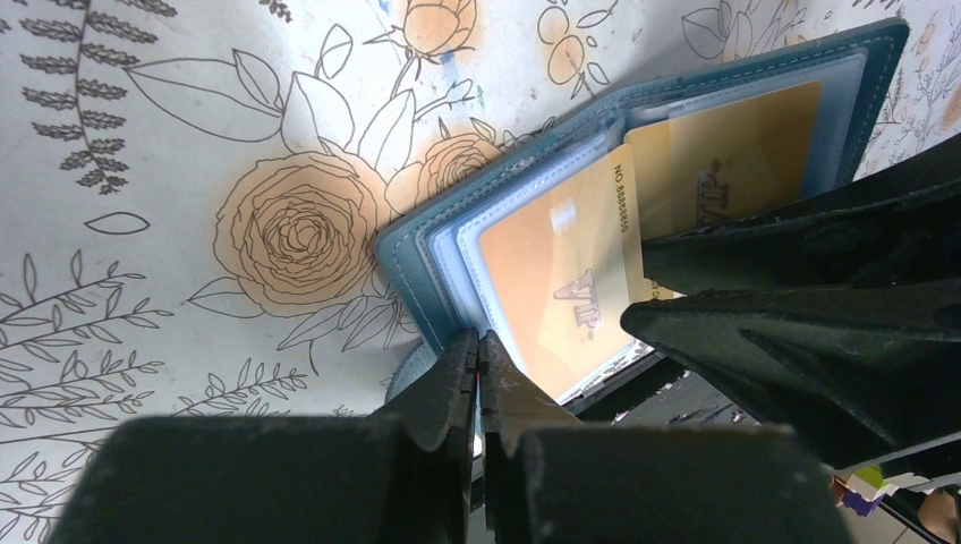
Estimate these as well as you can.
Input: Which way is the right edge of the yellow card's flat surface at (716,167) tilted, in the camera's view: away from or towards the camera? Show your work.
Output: Normal (right, down, forward): [0.16, 0.64, -0.75]
Result: away
